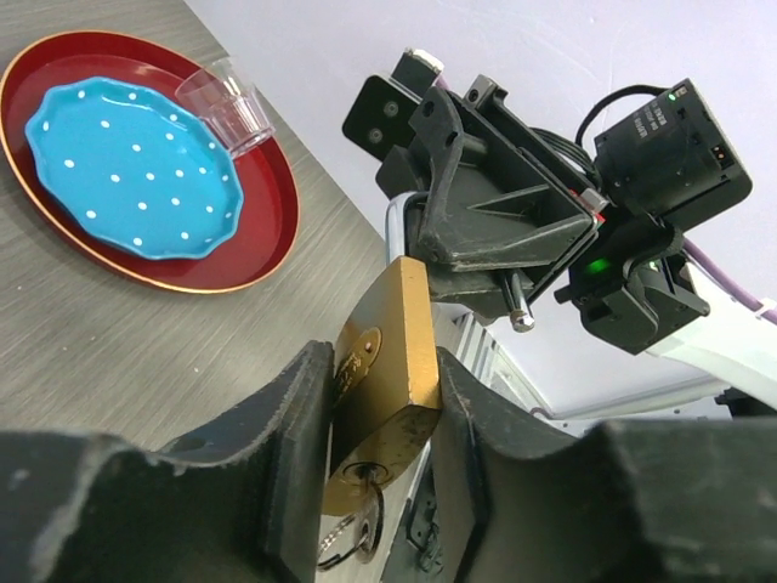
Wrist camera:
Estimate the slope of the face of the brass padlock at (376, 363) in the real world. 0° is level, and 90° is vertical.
80°.

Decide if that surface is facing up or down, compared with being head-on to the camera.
Up.

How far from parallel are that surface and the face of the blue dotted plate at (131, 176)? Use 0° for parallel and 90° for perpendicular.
80°.

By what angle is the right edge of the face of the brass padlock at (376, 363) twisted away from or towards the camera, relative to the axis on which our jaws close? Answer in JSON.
{"direction": "towards", "degrees": 55}

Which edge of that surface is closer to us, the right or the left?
Right.

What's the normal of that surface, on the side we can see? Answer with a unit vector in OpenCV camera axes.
x=-0.82, y=-0.39, z=-0.42

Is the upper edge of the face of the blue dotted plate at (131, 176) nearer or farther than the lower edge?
Farther.

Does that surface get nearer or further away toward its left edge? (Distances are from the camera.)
Nearer.

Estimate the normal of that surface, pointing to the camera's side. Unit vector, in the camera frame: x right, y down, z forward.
x=0.70, y=-0.37, z=-0.61

